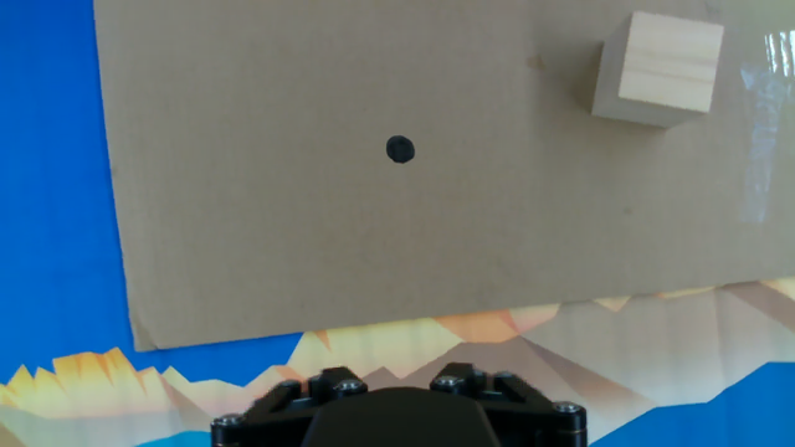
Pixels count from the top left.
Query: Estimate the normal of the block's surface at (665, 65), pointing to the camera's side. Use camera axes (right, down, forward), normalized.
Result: [-0.04, 0.00, -1.00]
